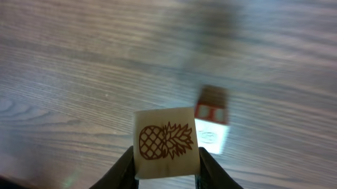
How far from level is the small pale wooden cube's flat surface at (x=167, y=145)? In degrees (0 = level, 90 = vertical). 43°
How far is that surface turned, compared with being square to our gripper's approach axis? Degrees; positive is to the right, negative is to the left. 2
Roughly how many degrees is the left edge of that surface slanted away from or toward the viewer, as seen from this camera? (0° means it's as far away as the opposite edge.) 2° toward
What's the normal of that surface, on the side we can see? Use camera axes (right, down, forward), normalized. (0.03, -0.27, -0.96)
